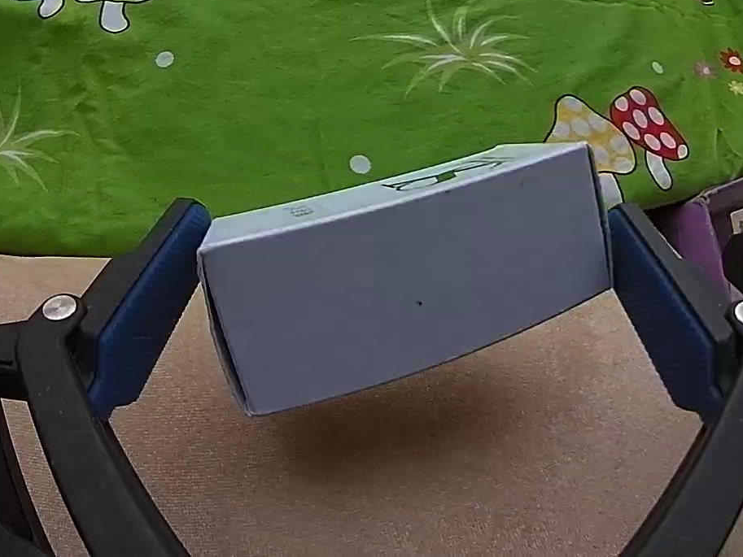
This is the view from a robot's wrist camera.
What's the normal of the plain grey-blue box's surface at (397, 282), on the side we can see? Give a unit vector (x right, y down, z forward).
(0.18, 0.17, -0.97)
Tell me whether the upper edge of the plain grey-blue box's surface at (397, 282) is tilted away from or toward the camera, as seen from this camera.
Toward the camera.
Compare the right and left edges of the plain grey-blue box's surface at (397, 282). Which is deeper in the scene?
The right edge.
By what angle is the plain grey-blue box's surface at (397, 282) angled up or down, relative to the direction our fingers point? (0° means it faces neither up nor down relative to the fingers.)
Up by 30°.
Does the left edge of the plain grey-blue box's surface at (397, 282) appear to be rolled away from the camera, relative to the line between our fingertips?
No.
